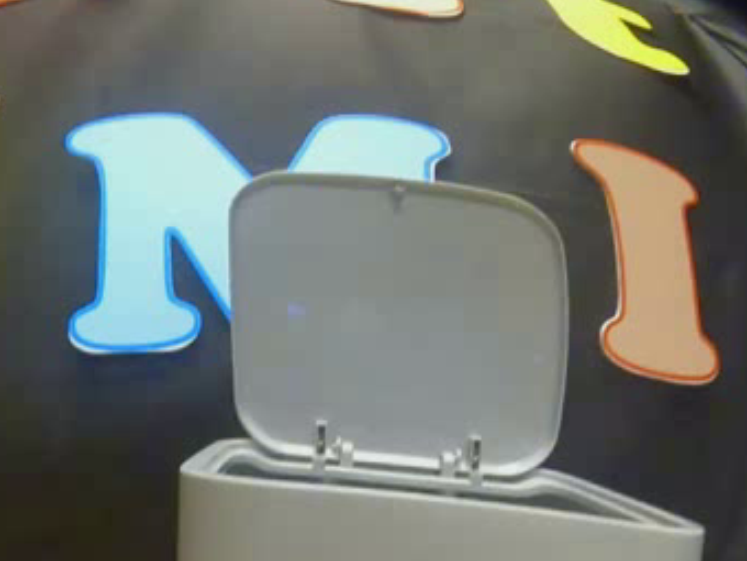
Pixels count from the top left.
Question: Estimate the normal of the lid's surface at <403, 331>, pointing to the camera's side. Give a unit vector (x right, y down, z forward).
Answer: x=0.15, y=-0.13, z=-0.98

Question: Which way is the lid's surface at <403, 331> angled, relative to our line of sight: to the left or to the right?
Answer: right

